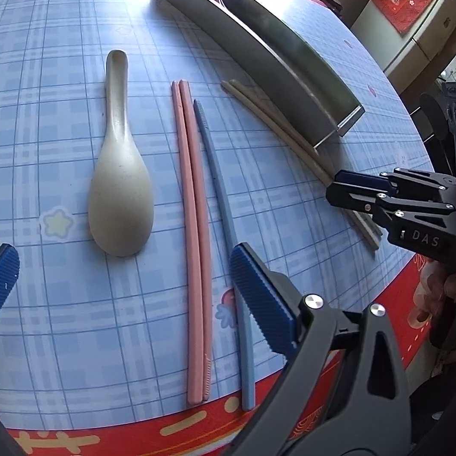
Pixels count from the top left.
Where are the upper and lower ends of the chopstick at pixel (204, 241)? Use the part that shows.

(183, 79) and (205, 400)

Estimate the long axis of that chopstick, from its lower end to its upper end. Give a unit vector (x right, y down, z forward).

(-0.12, -0.97, 0.21)

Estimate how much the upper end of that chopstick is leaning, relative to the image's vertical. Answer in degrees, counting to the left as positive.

4

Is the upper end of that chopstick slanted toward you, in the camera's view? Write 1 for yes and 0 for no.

0

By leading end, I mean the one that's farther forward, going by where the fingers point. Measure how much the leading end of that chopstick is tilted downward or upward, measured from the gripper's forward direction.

49 deg up.

